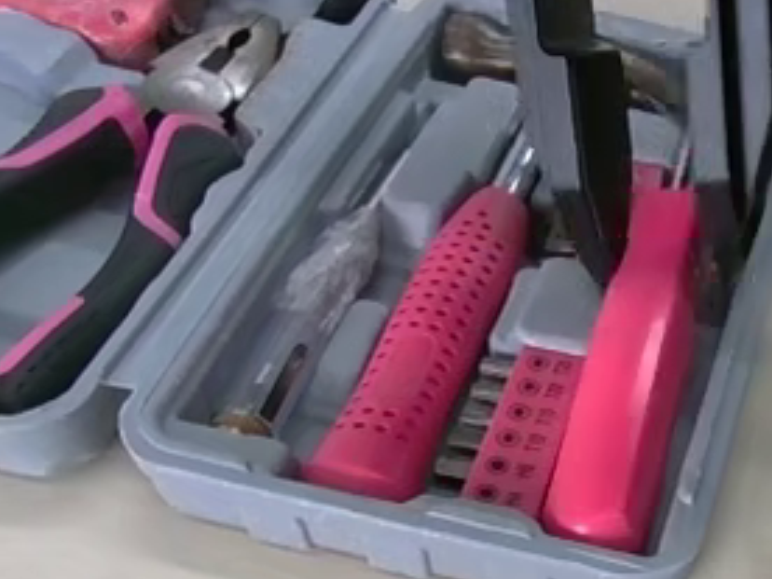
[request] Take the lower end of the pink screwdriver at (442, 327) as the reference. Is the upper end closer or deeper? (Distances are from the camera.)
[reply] Deeper
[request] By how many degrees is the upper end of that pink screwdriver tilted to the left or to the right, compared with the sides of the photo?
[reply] To the right by 28°
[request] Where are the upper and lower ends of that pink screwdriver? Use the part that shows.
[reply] (537, 145) and (351, 502)
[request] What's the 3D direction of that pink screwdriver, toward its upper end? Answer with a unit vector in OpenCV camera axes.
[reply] (0.37, -0.60, 0.71)
